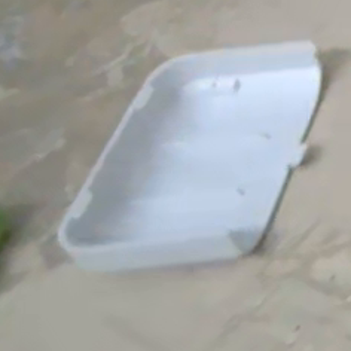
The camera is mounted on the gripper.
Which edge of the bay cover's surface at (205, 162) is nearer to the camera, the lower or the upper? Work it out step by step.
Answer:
Normal (right, down, forward): (-0.29, -0.63, -0.72)
Result: The lower edge
